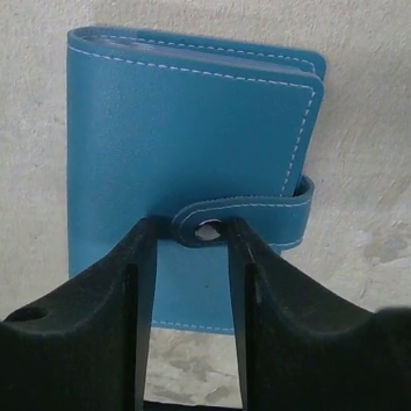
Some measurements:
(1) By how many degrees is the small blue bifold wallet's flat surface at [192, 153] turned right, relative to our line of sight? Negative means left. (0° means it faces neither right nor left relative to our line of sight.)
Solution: -3
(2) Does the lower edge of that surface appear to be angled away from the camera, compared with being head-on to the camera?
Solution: Yes.
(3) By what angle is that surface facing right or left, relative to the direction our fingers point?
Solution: 2° left.
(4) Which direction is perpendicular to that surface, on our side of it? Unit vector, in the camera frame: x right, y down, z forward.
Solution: [-0.02, 0.53, -0.85]
